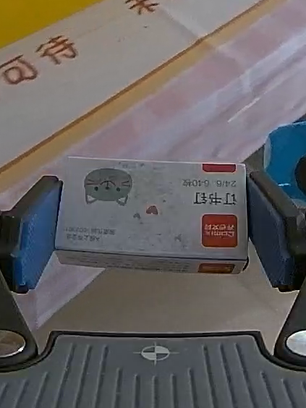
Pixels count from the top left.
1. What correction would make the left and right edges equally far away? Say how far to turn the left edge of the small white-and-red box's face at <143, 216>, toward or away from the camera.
Turn it 3 degrees toward the camera
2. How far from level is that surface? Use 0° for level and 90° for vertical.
11 degrees
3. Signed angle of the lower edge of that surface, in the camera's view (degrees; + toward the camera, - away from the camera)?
25
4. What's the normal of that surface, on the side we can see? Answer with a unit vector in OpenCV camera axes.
[-0.04, -0.44, -0.90]
